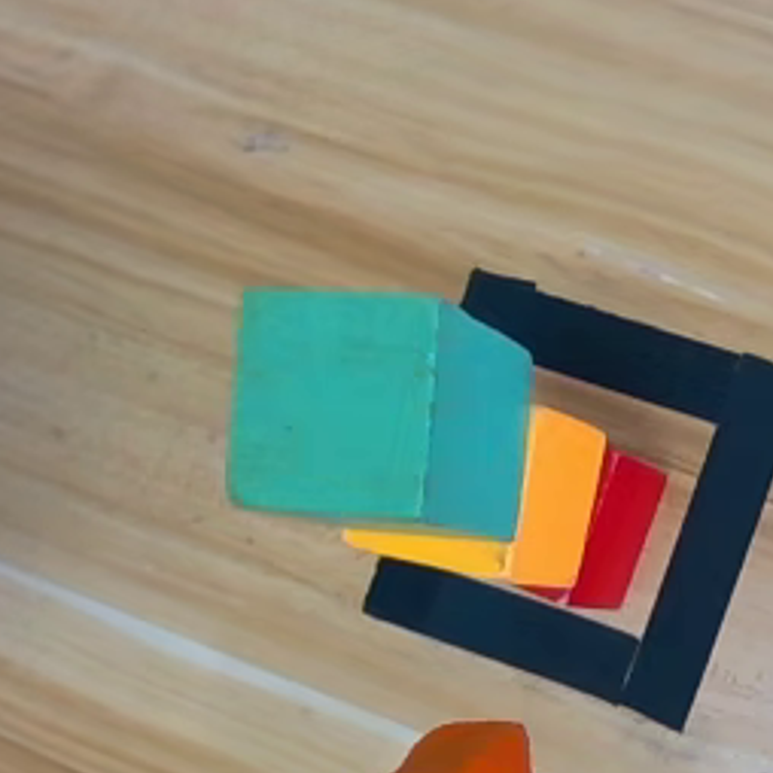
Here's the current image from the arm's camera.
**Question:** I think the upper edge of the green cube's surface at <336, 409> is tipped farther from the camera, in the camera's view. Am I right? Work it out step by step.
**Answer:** Normal (right, down, forward): [-0.49, -0.19, -0.85]
Result: yes

